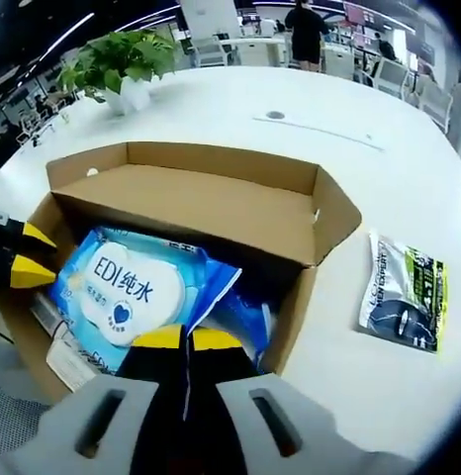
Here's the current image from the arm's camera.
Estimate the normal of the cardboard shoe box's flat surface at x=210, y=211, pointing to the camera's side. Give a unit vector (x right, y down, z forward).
(0.11, -0.86, -0.50)
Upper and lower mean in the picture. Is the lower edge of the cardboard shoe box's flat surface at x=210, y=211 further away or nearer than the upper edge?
Nearer
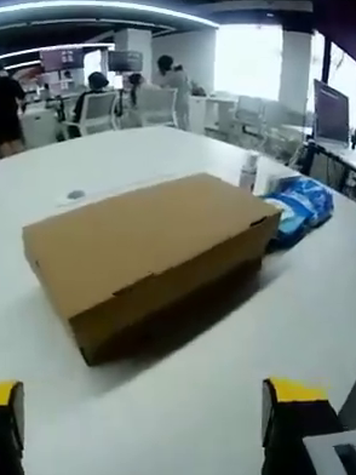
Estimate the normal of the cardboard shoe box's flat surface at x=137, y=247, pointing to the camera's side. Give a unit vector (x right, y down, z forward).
(0.08, -0.80, -0.59)
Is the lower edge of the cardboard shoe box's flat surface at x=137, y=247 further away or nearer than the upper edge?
Nearer
